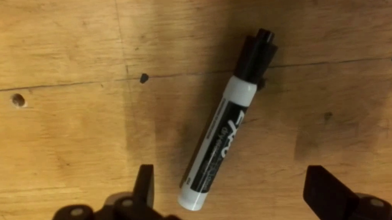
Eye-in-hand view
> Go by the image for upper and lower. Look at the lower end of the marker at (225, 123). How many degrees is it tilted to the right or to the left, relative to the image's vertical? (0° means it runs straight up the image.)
24 degrees left
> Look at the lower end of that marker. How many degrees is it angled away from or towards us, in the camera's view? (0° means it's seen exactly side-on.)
17 degrees away
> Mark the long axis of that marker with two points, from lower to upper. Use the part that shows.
(186, 208) and (267, 30)
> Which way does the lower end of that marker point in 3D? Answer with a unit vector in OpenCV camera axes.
x=-0.36, y=0.90, z=0.25
